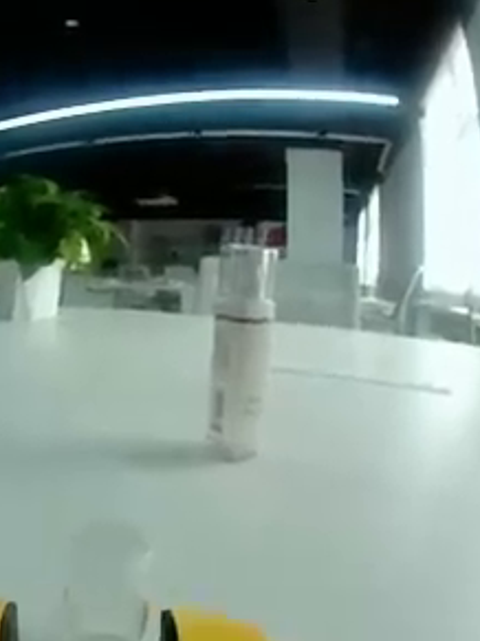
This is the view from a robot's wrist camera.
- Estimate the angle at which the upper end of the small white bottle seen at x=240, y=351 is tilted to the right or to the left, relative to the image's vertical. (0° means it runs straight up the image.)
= 5° right.
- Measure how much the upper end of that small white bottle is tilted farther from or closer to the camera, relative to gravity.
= 4° farther.
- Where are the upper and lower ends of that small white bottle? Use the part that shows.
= x=248, y=244 and x=228, y=459
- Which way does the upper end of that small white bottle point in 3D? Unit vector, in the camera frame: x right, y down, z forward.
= [0.09, -1.00, -0.02]
